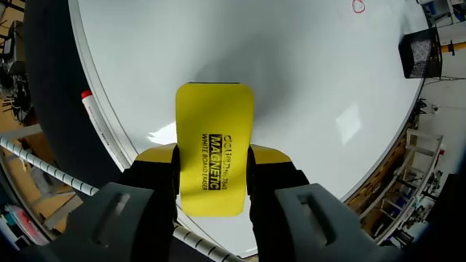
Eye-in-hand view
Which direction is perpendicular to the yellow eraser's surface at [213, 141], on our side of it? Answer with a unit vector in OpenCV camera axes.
x=0.13, y=0.26, z=-0.96
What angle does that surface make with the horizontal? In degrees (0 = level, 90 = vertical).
2°
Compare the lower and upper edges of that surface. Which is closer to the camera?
Upper
